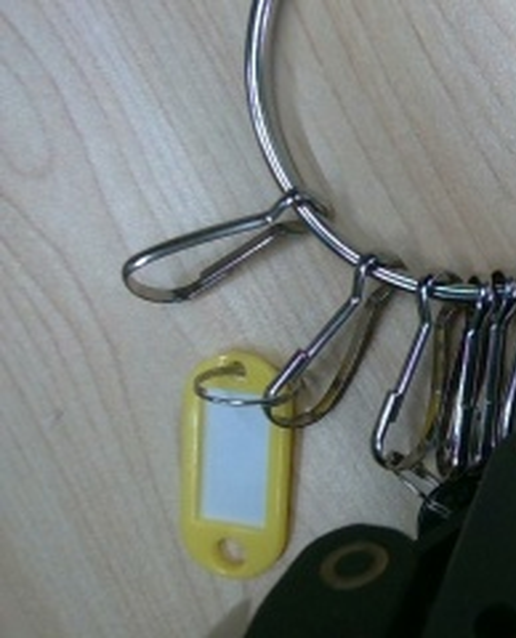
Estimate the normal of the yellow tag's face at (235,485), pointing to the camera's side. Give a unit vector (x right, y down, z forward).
x=-0.47, y=0.14, z=-0.87
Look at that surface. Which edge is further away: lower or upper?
Lower.
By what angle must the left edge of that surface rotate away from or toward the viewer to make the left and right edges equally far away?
Turn it 31° toward the viewer.
